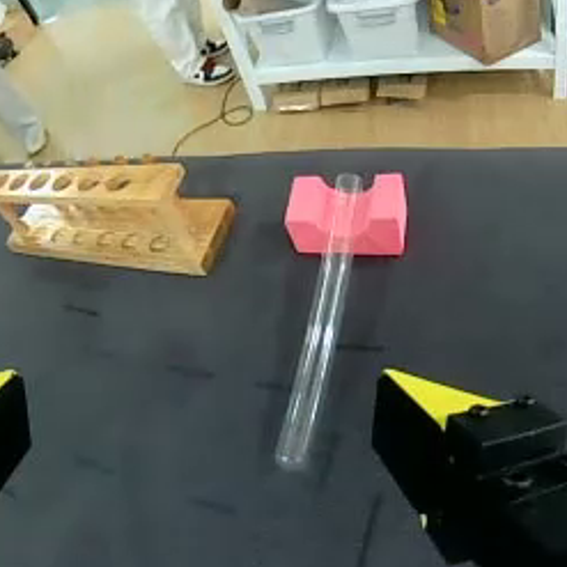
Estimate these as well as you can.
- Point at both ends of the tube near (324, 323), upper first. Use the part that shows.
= (351, 173) and (288, 470)
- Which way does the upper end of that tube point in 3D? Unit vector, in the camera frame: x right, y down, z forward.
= [0.22, -0.91, 0.36]
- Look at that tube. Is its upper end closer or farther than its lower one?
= farther
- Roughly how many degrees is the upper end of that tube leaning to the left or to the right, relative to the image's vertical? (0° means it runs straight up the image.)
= 12 degrees right
